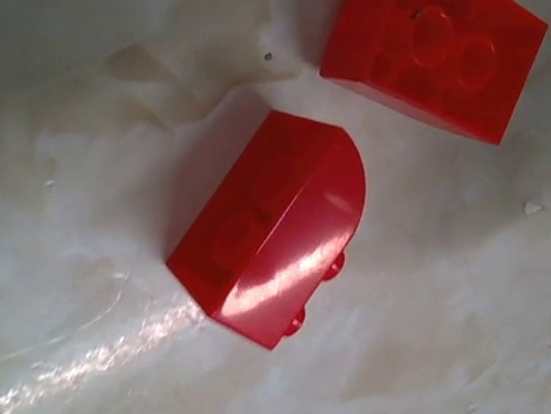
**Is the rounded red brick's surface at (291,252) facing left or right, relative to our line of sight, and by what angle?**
29 degrees right

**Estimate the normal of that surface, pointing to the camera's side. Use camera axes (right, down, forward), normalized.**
[0.43, 0.25, -0.87]

